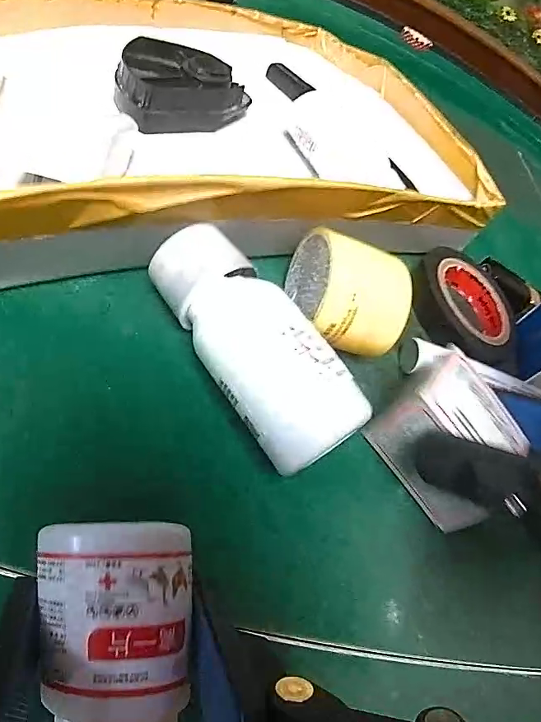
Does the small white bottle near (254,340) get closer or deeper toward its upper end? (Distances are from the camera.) deeper
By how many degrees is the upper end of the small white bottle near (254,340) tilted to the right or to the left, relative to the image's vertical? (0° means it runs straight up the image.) left by 37°
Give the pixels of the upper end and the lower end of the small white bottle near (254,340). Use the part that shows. (171,236) and (331,449)
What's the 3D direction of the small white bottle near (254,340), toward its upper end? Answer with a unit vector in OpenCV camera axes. (-0.56, -0.77, 0.30)
